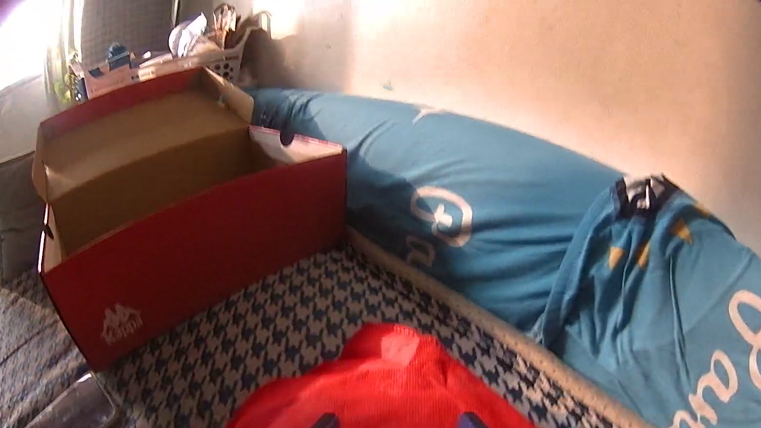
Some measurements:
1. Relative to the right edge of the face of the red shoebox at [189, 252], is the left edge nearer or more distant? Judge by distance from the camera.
nearer
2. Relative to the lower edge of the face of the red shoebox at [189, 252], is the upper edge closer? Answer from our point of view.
yes
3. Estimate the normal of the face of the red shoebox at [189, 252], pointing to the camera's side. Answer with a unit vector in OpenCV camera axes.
(0.71, 0.36, -0.61)
